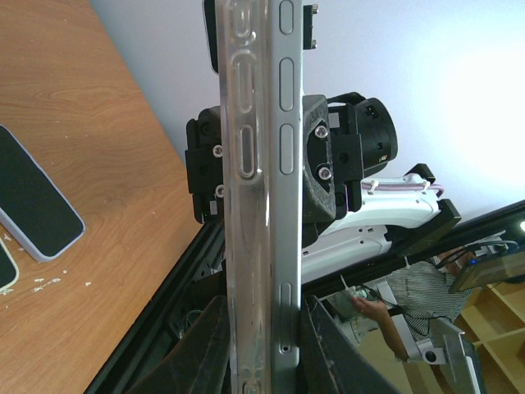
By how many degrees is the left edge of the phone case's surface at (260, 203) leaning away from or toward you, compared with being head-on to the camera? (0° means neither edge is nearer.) Away by 7°.
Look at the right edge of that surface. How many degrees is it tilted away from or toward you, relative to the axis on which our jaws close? Toward by 6°.
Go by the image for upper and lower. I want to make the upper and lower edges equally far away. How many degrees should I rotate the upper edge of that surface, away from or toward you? Turn it away from me by 10°.
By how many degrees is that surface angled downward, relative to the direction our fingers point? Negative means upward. -15
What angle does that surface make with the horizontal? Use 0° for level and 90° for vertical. 86°.
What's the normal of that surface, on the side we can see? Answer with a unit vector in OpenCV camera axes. [-0.11, 0.16, -0.98]
